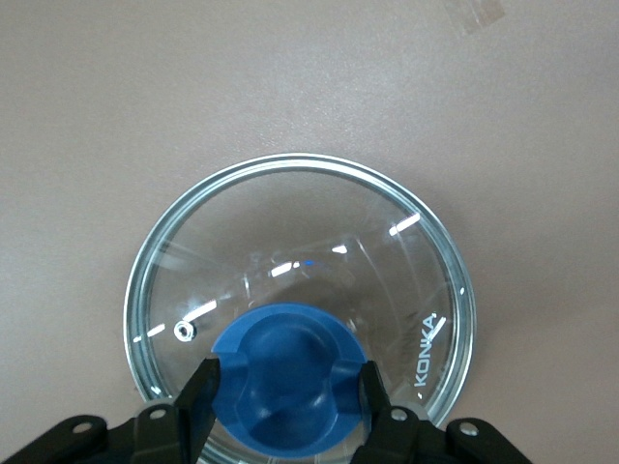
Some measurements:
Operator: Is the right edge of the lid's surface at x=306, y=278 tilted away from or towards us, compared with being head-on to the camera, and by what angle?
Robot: 2° towards us
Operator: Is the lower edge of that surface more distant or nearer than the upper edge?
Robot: more distant
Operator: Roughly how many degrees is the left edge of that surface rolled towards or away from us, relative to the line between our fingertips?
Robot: 1° away from us
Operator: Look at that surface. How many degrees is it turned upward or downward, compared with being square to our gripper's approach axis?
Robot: 2° downward
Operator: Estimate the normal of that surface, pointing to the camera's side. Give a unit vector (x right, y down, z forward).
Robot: x=-0.03, y=0.11, z=-0.99
